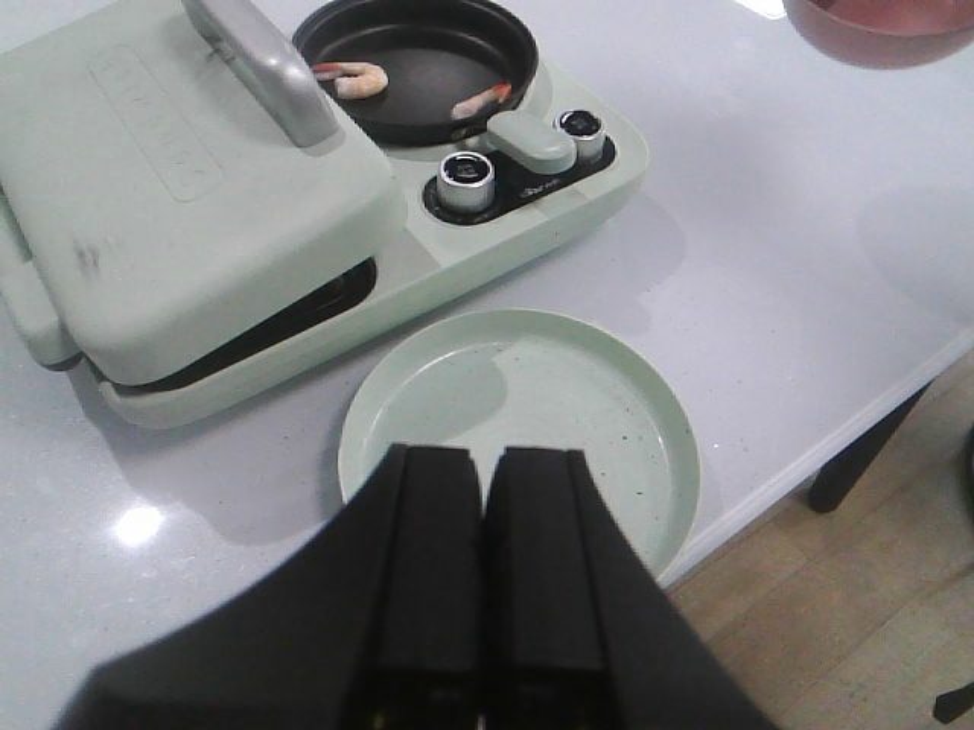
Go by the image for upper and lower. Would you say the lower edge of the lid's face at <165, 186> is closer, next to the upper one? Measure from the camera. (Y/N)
Y
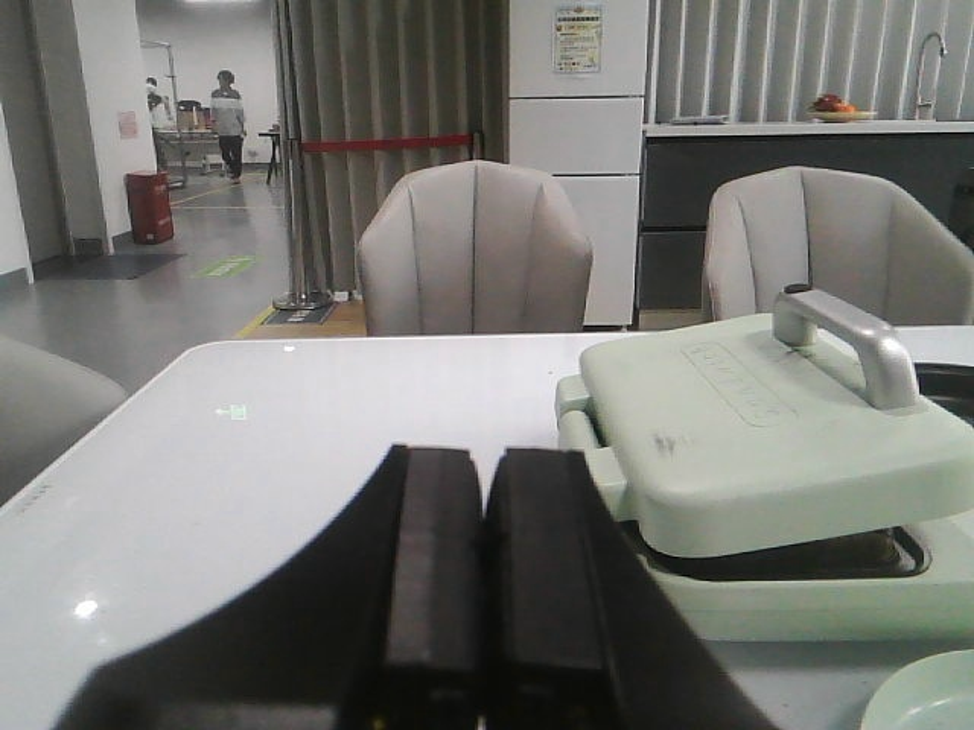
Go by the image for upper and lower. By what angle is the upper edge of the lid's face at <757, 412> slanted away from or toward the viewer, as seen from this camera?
away by 64°
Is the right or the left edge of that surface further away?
left
